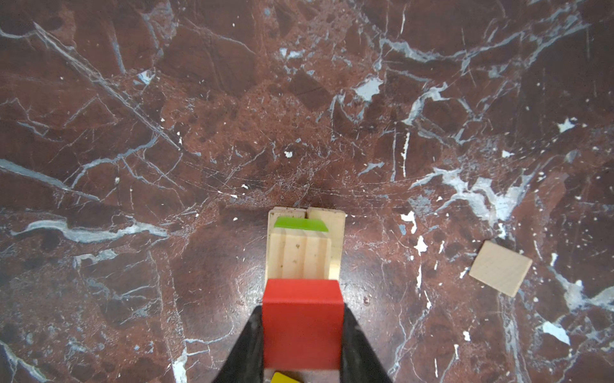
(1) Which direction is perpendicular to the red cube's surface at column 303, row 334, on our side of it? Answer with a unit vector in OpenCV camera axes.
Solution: (0.03, 0.15, -0.99)
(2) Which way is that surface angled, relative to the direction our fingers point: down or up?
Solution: up
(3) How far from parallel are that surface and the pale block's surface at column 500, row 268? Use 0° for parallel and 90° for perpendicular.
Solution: 48 deg
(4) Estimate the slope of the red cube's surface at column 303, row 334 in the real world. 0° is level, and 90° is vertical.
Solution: 5 deg
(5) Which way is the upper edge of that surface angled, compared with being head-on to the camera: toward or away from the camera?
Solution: toward
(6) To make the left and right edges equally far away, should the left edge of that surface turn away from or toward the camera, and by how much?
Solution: turn it away from the camera by 1 deg
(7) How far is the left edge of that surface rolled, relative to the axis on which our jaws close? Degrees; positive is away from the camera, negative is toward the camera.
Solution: 1
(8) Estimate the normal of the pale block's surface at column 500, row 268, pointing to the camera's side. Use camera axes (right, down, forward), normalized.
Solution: (-0.64, -0.23, -0.74)
